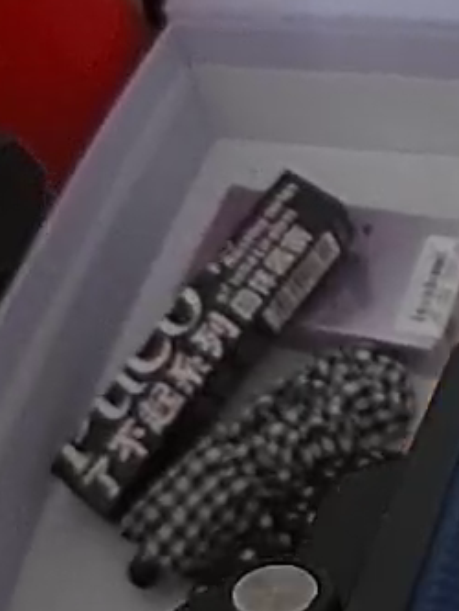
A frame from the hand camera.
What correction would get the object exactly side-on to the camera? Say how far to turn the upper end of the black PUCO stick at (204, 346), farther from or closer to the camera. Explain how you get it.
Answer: Ends: upper (329, 194); lower (83, 501)
Axis, lower to upper (right, down, forward): (0.63, -0.76, 0.16)
Result: turn it 7° closer to the camera
